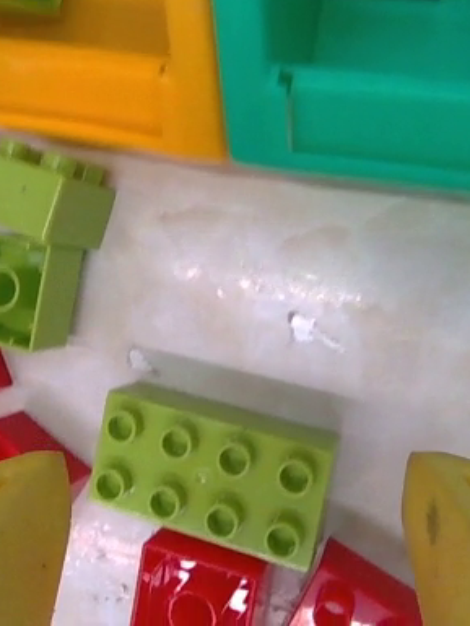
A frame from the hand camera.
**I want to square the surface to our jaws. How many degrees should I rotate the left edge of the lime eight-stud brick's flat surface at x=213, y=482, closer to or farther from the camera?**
turn it 15° closer to the camera

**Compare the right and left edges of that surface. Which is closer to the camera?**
the right edge

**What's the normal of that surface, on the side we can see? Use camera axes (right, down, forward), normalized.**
(-0.26, -0.02, -0.97)

